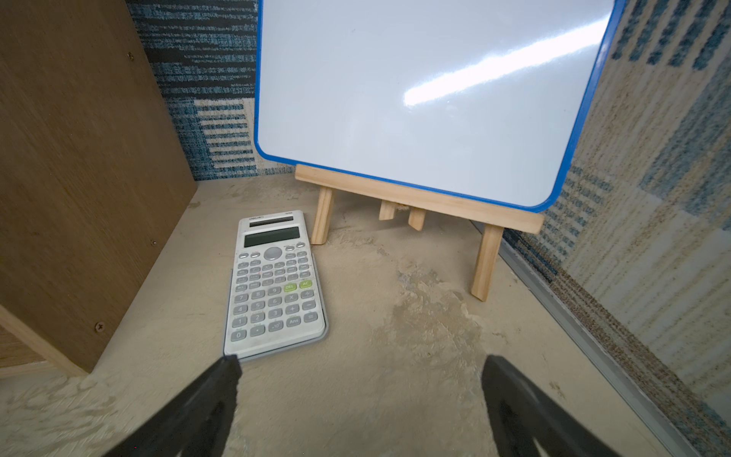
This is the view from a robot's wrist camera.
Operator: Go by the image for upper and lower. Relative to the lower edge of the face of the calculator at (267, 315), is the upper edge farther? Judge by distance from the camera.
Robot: Yes.
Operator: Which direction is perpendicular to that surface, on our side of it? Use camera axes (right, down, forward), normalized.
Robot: x=0.05, y=-0.79, z=-0.62
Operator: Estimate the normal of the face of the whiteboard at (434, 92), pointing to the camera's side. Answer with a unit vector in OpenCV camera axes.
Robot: x=-0.31, y=0.22, z=-0.93
